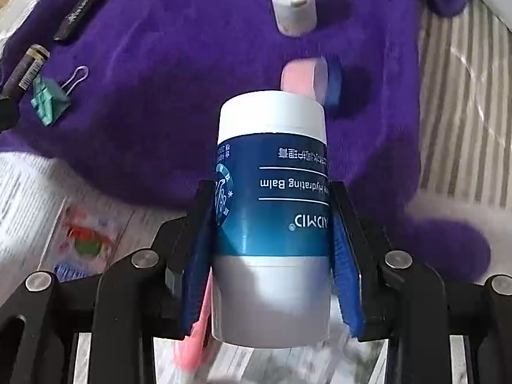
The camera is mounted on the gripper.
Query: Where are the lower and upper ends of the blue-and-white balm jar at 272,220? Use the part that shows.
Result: 272,348 and 273,91
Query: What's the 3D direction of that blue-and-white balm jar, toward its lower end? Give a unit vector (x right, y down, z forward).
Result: [-0.01, 0.99, -0.11]
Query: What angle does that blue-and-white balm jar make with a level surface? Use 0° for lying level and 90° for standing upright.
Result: 10°
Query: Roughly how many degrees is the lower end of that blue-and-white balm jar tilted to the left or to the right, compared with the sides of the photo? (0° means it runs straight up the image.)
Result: 0°
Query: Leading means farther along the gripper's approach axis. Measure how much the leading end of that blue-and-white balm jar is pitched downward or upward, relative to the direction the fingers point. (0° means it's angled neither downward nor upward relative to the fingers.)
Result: Upward by 54°
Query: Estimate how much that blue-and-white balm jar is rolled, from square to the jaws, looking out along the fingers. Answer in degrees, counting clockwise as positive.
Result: 0
